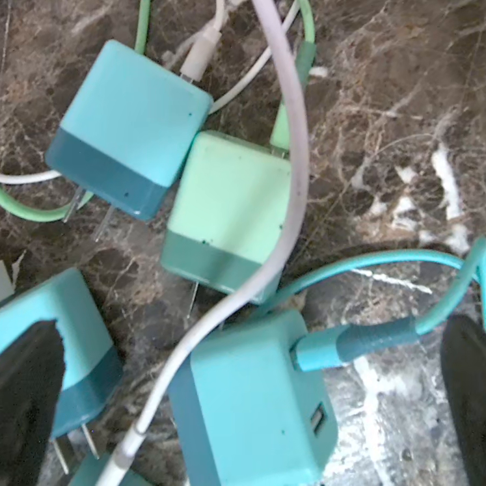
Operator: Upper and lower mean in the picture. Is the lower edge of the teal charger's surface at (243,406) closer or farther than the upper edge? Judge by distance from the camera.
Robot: farther
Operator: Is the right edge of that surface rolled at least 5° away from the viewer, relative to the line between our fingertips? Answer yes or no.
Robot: no
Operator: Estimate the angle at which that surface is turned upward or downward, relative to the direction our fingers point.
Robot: up by 35°
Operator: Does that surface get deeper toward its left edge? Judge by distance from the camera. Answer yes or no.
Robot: yes
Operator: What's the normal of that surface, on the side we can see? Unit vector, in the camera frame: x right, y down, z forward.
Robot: (-0.41, 0.16, -0.90)
